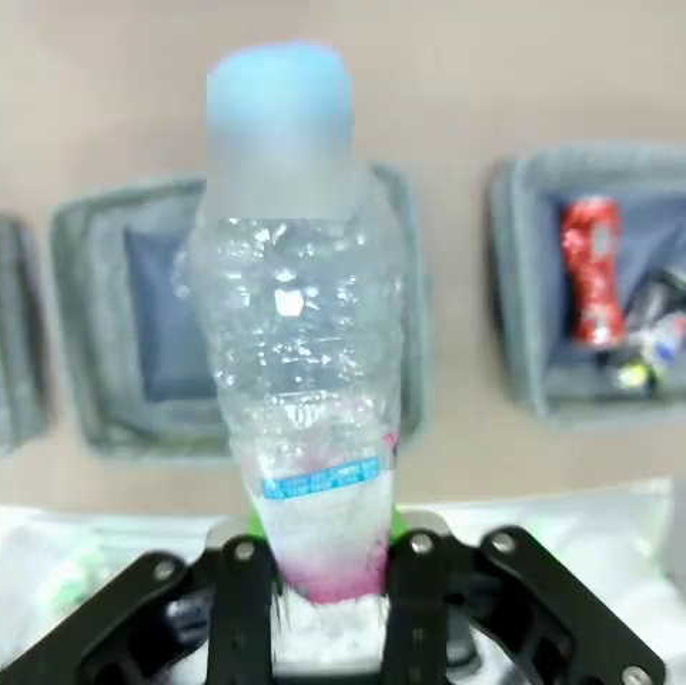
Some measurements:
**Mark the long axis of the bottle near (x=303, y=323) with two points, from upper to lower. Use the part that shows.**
(x=273, y=45) and (x=332, y=602)

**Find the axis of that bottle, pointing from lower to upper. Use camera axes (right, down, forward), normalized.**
[-0.10, -0.99, 0.00]

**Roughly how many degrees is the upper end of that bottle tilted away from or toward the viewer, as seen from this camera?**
Away from the viewer by 4°

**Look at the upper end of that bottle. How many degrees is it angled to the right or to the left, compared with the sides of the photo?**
To the left by 6°

